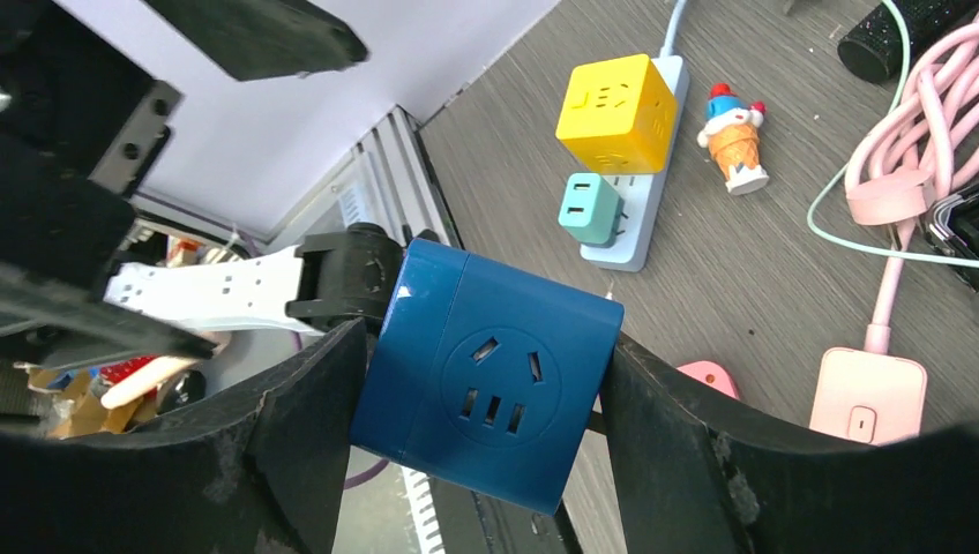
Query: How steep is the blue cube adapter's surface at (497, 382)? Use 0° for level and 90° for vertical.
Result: 39 degrees.
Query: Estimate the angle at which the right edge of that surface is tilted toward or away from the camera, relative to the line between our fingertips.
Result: Toward the camera by 1 degree.
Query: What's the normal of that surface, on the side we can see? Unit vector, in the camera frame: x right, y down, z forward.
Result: x=-0.03, y=-0.02, z=-1.00
